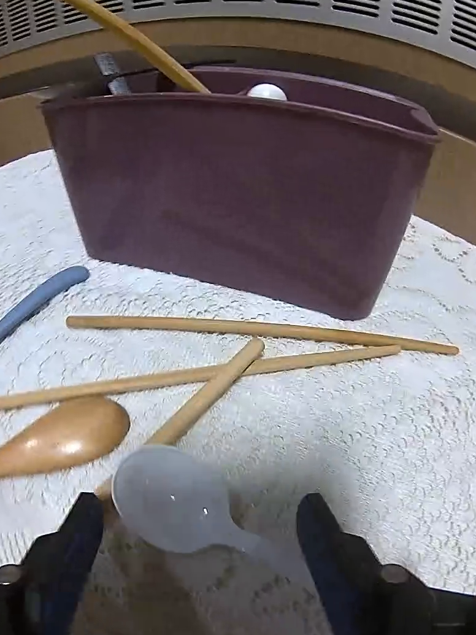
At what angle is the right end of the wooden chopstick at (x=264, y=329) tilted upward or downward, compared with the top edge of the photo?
downward by 4 degrees
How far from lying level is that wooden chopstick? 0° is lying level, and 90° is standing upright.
1 degree
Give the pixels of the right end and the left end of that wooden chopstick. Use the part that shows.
(x=459, y=351) and (x=66, y=321)
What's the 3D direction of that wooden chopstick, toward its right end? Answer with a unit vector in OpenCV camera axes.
[1.00, 0.06, 0.01]
